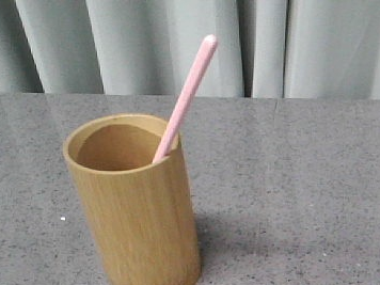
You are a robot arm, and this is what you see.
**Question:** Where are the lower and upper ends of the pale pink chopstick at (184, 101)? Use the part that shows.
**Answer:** (156, 164) and (213, 35)

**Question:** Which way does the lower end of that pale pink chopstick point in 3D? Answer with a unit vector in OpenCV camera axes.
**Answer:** x=-0.34, y=0.66, z=0.67

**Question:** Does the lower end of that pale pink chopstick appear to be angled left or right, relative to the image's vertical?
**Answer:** Left

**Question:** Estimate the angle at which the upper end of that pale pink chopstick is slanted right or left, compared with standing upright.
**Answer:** Right by 26 deg

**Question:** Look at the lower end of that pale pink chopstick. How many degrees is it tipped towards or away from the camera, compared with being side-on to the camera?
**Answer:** Away from the camera by 39 deg

